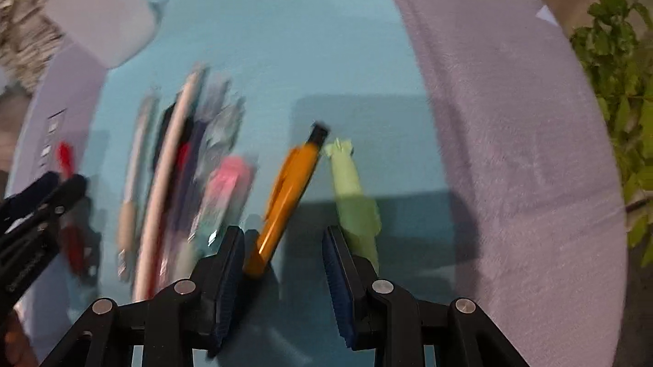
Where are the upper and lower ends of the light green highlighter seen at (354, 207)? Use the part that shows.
(334, 139) and (371, 274)
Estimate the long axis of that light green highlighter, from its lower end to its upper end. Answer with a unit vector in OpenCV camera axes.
x=-0.24, y=-0.90, z=0.35
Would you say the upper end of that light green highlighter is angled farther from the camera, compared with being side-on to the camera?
yes
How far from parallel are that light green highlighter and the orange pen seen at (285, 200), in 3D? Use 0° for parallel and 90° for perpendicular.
35 degrees
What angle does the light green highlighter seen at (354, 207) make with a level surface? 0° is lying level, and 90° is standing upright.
5 degrees
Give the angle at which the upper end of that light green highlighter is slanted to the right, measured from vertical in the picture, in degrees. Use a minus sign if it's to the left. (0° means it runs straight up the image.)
-15
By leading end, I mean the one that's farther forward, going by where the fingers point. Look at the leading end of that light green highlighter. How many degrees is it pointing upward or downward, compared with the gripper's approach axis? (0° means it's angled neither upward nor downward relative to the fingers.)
48 degrees upward
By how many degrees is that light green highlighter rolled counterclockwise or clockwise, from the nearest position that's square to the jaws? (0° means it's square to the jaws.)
14 degrees counterclockwise
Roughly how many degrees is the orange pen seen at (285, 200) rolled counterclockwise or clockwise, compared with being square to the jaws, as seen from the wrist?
26 degrees clockwise
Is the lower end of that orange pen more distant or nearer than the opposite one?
nearer
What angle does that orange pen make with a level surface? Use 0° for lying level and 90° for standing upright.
2 degrees
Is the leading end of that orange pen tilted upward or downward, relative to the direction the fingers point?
upward
